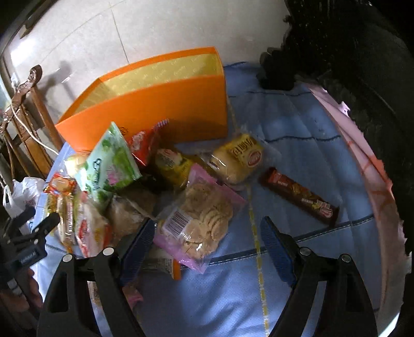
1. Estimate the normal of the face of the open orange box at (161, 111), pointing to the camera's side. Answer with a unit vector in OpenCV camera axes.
(0.03, 0.82, -0.57)
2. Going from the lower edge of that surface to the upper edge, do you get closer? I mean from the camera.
Yes.
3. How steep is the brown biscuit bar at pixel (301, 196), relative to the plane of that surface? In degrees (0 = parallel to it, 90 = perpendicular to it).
42 degrees.
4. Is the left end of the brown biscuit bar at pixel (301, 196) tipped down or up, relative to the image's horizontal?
Up.
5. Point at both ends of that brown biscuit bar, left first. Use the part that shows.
(263, 173) and (337, 220)
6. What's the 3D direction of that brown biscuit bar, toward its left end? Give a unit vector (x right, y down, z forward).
(-0.75, -0.47, 0.46)
